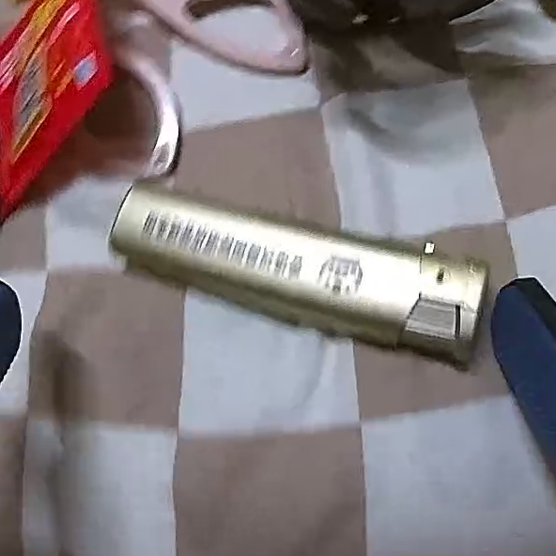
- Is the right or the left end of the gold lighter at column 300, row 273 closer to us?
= right
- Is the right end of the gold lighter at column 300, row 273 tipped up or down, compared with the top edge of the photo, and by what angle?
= down by 16 deg
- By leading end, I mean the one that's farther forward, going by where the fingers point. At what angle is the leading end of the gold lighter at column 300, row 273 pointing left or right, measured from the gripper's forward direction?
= left by 64 deg
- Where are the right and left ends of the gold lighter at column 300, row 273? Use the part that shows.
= column 486, row 320 and column 115, row 215
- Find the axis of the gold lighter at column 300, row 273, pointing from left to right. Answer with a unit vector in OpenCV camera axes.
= [0.91, 0.27, -0.31]
